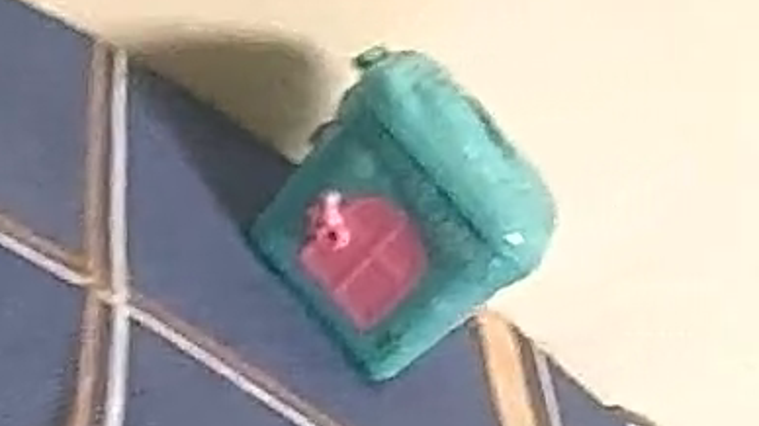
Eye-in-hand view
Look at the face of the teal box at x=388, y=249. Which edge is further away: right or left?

left

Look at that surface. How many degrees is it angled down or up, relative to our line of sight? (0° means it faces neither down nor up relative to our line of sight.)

20° down

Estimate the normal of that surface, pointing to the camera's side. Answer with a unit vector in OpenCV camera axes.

(-0.30, 0.30, -0.90)

